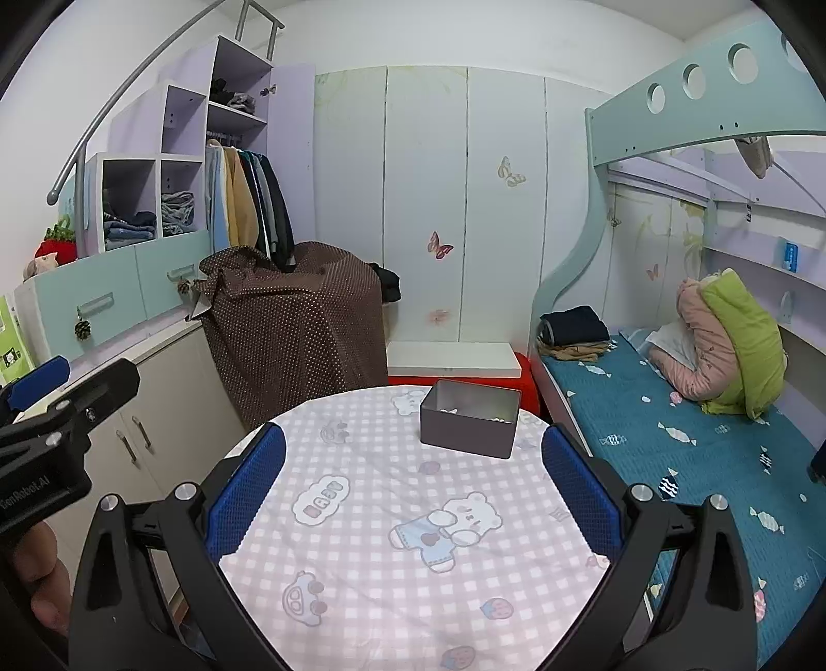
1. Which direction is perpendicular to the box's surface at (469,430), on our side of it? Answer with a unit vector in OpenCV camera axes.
(-0.36, 0.34, -0.87)
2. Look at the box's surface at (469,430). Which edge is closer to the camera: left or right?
right
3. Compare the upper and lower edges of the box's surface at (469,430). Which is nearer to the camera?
upper
